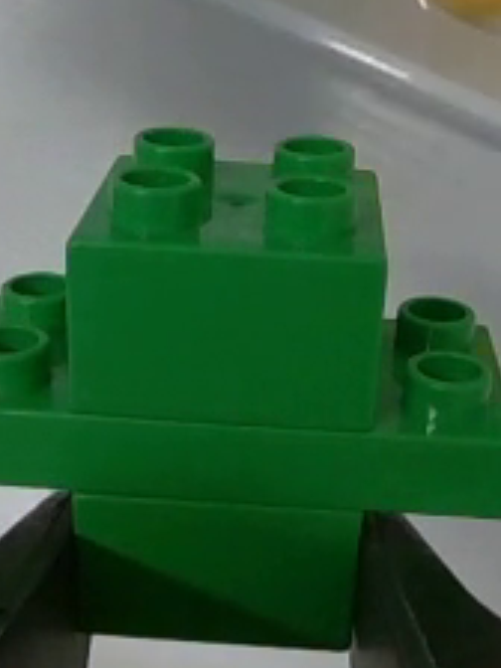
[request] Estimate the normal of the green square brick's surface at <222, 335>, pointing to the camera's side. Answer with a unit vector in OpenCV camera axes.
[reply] (-0.07, 0.36, -0.93)
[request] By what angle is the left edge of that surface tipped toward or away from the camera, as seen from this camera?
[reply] away from the camera by 6°
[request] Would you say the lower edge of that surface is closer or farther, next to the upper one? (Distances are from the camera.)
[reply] farther
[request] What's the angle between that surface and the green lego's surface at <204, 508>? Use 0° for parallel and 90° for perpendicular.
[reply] 1°
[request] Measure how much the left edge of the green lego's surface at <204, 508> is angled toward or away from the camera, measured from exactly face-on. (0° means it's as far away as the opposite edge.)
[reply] away from the camera by 6°
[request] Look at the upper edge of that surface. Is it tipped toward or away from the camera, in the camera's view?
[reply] toward the camera
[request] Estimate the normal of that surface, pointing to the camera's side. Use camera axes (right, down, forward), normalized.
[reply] (-0.06, 0.38, -0.92)
